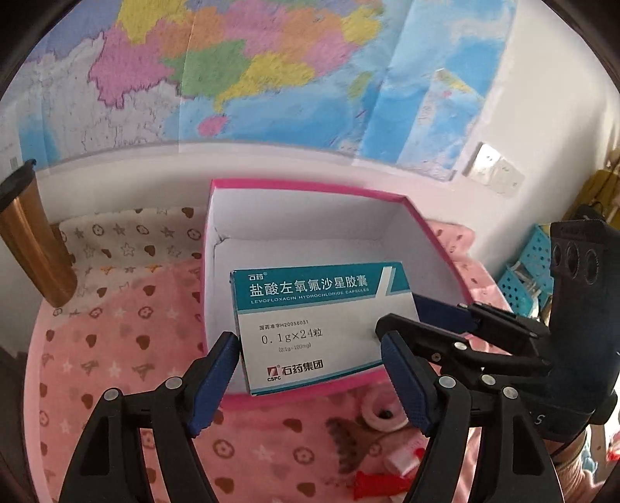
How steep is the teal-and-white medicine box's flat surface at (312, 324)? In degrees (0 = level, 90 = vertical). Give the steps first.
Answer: Normal (right, down, forward): (0.32, -0.46, -0.83)
Up: (0.25, -0.71, -0.66)
Result: 18°
